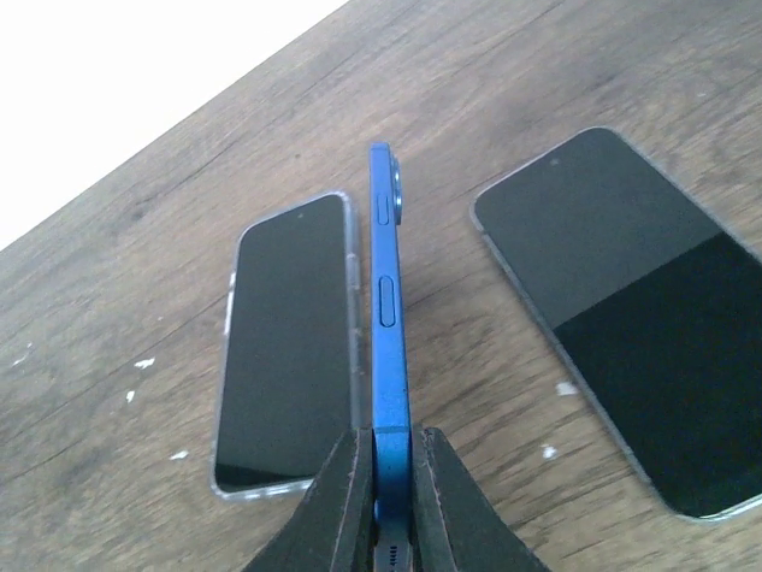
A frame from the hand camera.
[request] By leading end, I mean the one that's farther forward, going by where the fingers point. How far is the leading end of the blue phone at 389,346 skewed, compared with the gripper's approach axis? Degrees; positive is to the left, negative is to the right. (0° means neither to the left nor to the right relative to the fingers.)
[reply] 2
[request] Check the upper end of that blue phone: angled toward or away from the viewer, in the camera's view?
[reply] away
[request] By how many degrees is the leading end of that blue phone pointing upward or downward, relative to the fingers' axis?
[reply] up by 25 degrees
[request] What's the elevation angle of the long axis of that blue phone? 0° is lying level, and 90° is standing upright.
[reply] 7 degrees
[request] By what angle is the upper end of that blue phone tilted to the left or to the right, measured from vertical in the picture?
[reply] left by 2 degrees
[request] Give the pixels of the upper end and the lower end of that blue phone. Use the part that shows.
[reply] 382,143 and 397,571
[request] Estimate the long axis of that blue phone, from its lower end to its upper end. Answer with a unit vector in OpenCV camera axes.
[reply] (-0.02, -0.77, 0.64)
